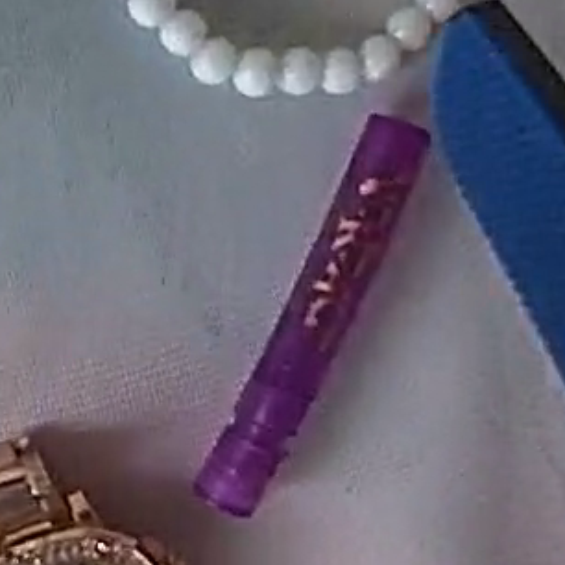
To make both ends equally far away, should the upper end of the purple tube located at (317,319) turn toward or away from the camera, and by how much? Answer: turn it away from the camera by 6°
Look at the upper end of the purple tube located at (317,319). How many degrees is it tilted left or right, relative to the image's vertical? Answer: right by 25°
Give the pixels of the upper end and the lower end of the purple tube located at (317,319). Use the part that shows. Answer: (403,120) and (219,511)
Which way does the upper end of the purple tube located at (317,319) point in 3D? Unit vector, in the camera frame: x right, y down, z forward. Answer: x=0.39, y=-0.92, z=-0.08
